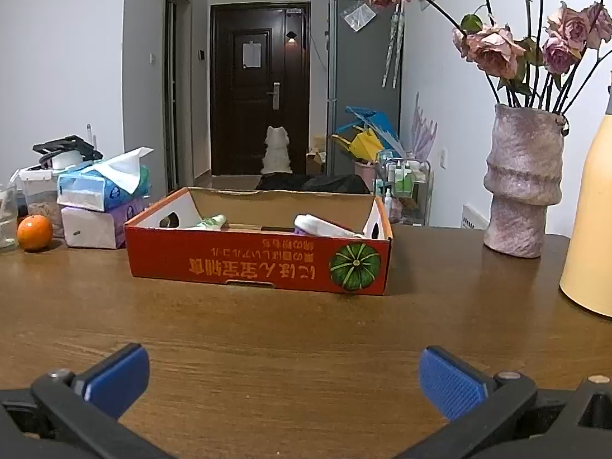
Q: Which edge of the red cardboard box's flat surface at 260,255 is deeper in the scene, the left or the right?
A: left
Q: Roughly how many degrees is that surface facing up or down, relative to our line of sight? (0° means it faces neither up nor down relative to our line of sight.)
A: down by 24 deg
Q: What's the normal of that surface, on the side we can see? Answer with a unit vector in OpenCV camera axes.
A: [-0.09, 0.35, -0.93]
